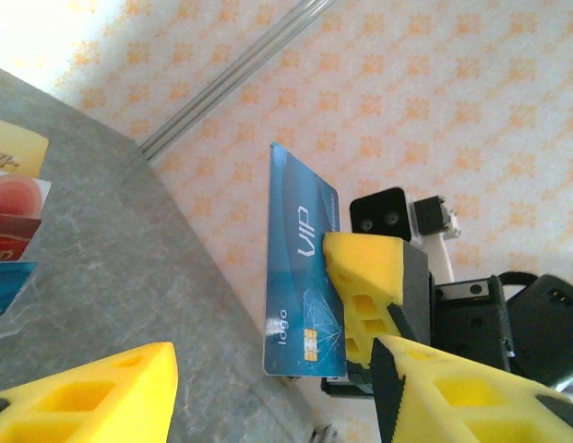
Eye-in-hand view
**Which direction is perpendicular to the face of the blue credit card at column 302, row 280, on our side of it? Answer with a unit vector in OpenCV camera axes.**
x=0.79, y=-0.23, z=-0.57

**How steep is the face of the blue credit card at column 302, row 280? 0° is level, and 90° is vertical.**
36 deg.

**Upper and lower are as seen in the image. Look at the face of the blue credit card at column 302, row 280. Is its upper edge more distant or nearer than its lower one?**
More distant.

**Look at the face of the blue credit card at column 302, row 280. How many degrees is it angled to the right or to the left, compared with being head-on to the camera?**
55 deg right.

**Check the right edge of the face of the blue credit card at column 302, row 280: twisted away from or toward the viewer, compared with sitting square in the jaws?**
Away.

